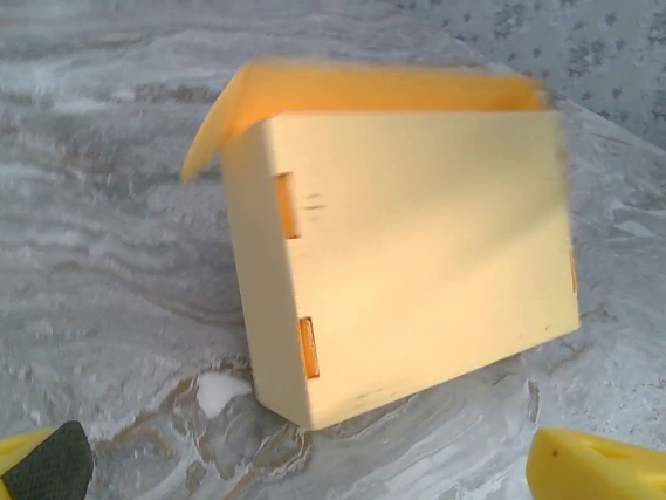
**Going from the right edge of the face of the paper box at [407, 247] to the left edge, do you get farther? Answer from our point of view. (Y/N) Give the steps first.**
Normal (right, down, forward): x=0.51, y=-0.04, z=-0.86
Result: N

